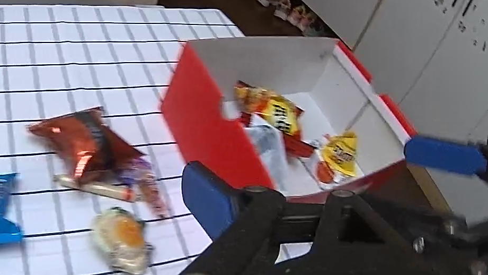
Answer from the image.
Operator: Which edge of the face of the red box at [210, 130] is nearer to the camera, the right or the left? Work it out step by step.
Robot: Normal (right, down, forward): (-0.78, 0.13, -0.62)
Result: right
